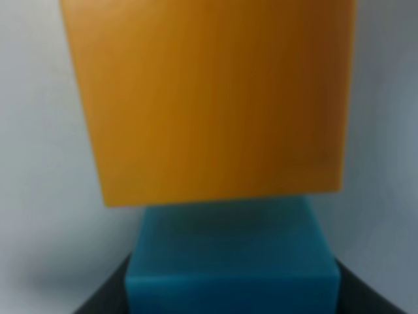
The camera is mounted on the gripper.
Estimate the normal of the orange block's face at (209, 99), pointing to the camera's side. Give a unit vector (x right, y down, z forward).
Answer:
x=0.03, y=0.37, z=-0.93
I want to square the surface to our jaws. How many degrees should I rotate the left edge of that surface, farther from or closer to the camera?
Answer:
turn it 2 deg farther from the camera
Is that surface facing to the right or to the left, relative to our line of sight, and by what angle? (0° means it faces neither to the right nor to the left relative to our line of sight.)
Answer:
2 deg to the right
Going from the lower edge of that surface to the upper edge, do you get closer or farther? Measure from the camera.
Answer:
closer
